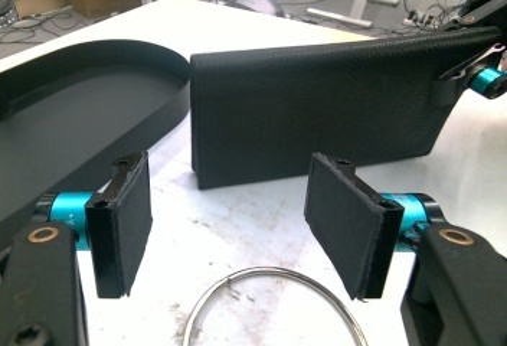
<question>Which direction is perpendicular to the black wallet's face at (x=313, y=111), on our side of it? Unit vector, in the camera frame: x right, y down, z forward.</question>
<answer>x=0.31, y=0.62, z=-0.72</answer>
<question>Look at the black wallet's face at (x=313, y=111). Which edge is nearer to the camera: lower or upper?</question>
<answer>Upper</answer>
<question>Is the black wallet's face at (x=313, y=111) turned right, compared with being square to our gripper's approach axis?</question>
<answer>Yes</answer>
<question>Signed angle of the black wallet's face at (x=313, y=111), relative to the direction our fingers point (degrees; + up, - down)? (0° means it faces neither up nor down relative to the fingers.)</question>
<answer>-22</answer>
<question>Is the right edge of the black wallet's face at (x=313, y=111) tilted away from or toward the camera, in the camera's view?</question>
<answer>Away</answer>
